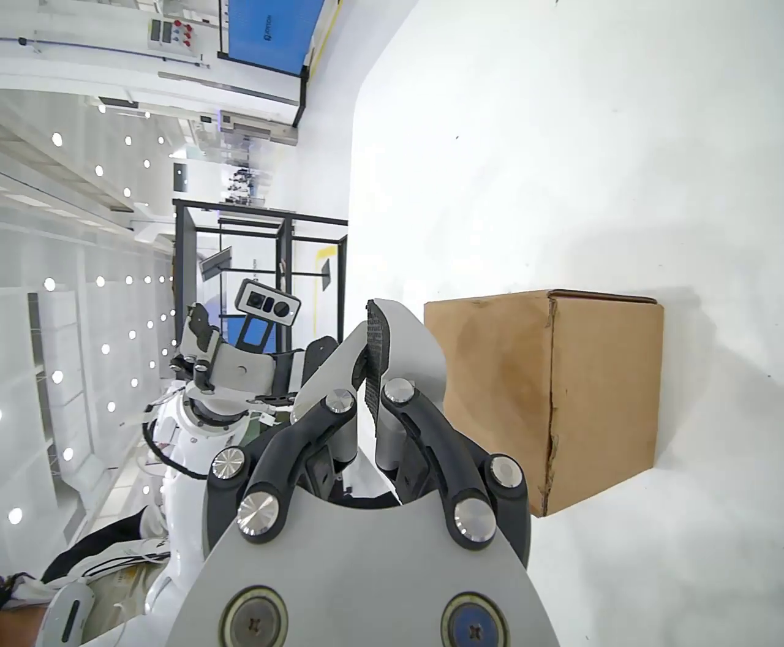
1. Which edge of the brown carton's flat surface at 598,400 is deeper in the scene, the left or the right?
right
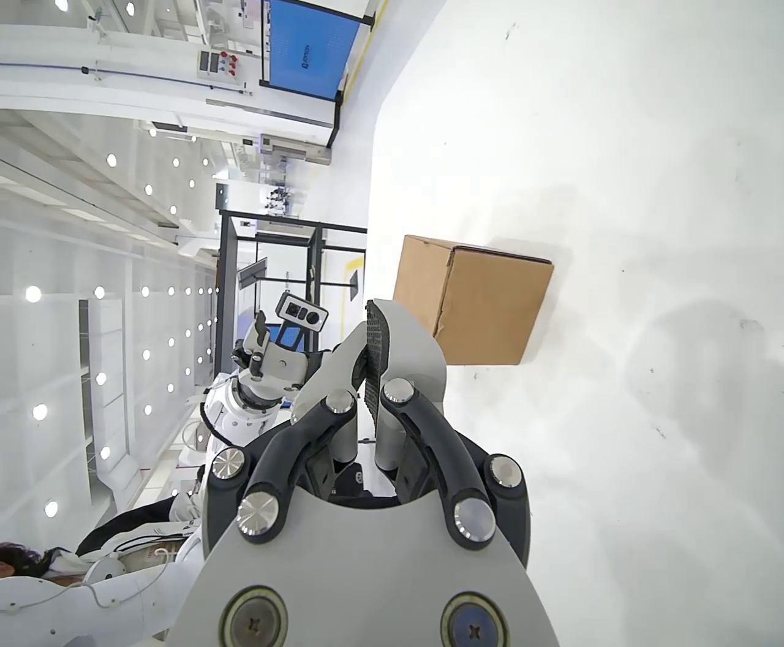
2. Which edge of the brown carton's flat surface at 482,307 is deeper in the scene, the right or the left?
right
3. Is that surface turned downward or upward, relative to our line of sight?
down
